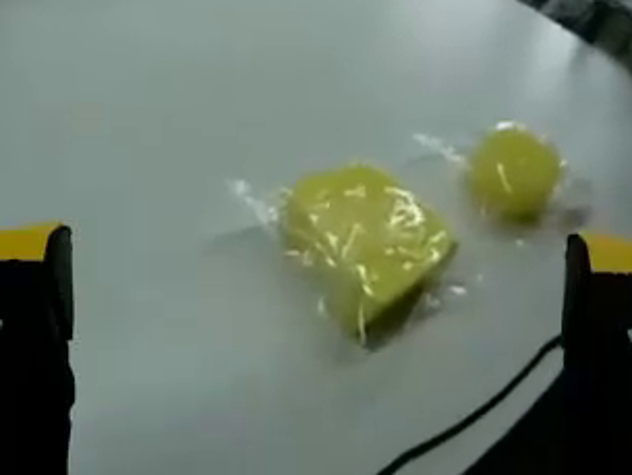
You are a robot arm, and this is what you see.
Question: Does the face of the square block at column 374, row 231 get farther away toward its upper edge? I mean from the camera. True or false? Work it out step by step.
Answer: Normal (right, down, forward): [0.24, -0.52, -0.82]
Result: True

